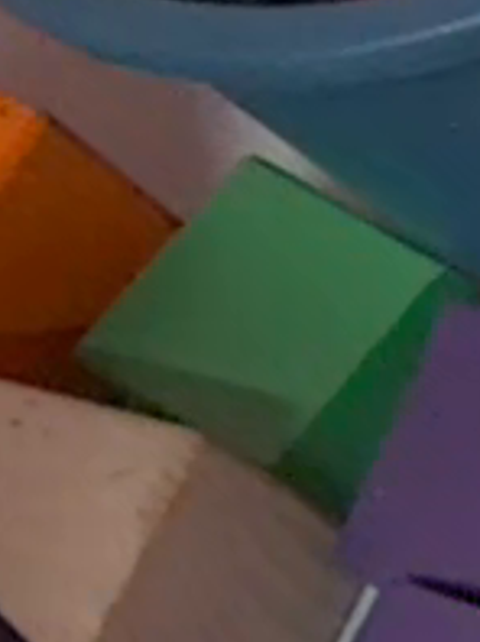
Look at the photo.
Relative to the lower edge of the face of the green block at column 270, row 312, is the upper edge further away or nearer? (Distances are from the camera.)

further away

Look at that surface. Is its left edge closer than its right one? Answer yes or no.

no

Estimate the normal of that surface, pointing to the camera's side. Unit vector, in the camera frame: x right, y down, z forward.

[-0.53, -0.45, -0.72]

